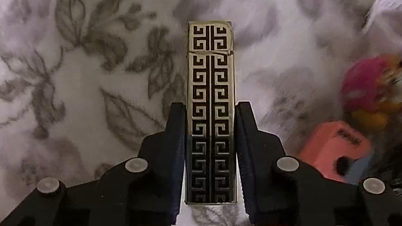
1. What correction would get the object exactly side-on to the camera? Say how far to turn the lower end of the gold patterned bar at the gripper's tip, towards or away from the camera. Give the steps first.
Ends: lower (212, 203); upper (208, 21)
Axis, upper to lower (right, down, forward): (0.01, 0.99, -0.12)
Result: turn it away from the camera by 7 degrees
